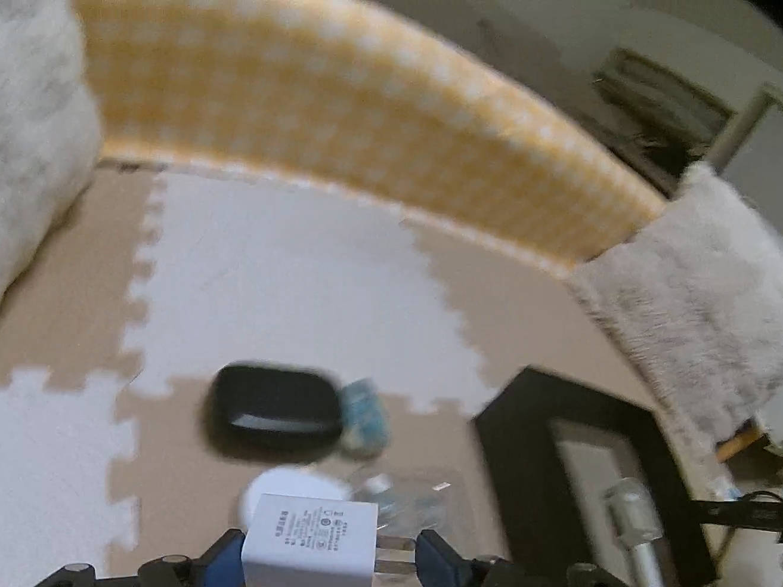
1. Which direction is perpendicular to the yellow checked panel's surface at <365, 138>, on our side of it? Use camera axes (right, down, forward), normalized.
x=0.13, y=0.82, z=-0.55
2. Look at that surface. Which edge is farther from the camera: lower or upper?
the lower edge
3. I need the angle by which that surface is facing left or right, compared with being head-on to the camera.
8° right
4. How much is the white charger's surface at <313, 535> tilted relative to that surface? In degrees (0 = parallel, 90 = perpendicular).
56°
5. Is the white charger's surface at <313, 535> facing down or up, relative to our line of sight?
up
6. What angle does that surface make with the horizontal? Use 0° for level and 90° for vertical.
27°
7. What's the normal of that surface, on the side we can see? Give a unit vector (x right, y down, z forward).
x=0.06, y=-0.93, z=-0.36
